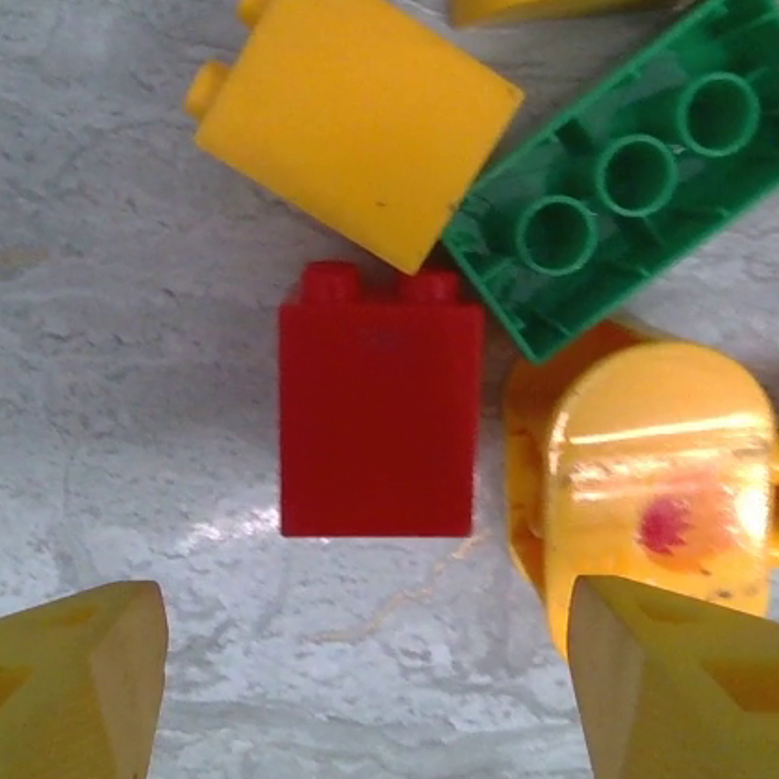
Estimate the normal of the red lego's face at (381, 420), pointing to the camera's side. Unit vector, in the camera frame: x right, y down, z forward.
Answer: [0.08, 0.27, -0.96]
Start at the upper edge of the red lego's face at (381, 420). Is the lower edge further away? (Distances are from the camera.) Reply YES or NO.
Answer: YES
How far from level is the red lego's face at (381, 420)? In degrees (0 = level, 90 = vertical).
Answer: 1°
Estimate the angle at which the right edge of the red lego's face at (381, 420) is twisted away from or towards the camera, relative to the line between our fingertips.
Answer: 2° away from the camera
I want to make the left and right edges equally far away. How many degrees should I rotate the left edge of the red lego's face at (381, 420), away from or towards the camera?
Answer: turn it 4° away from the camera
